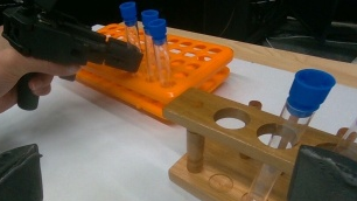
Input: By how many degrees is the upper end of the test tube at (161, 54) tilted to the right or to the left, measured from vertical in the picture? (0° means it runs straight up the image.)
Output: 8 degrees to the left
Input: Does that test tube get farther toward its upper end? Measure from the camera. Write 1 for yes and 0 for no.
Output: 0
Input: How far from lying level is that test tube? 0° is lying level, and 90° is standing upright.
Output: 85 degrees
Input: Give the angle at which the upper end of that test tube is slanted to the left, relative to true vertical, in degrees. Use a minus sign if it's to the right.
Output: 2
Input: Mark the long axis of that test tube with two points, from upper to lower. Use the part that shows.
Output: (156, 19) and (166, 87)
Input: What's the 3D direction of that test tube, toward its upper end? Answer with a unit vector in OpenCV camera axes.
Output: [-0.09, -0.77, -0.63]
